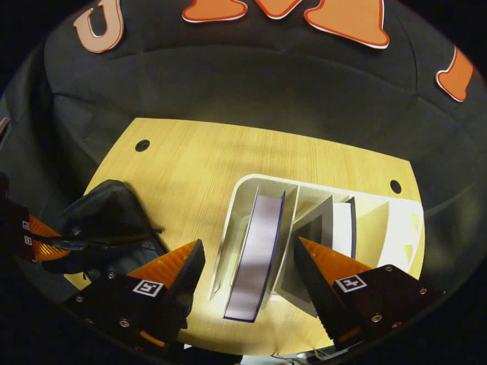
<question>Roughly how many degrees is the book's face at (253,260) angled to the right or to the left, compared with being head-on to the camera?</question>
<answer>Right by 3°</answer>
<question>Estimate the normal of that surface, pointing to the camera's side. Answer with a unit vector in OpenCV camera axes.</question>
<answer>x=0.00, y=-0.49, z=-0.87</answer>
